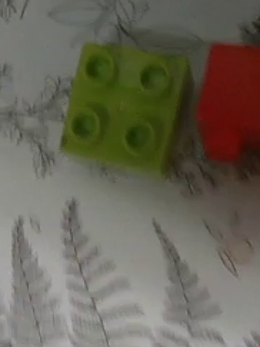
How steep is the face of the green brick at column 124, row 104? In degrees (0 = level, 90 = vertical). 0 deg
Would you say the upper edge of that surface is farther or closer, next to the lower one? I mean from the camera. farther
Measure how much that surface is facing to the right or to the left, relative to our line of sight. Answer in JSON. {"direction": "left", "degrees": 11}
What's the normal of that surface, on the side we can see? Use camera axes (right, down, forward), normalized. x=-0.18, y=-0.14, z=-0.97
